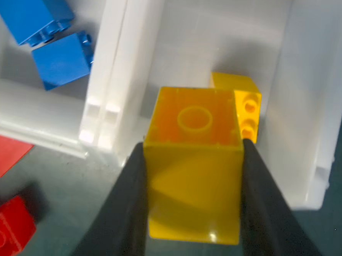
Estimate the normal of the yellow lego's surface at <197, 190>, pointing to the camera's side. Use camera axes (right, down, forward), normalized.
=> x=-0.13, y=0.52, z=-0.84
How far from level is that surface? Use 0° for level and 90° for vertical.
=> 8 degrees
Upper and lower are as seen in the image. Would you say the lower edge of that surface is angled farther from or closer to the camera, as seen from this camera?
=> farther
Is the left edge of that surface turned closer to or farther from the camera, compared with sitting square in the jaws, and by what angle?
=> farther by 5 degrees
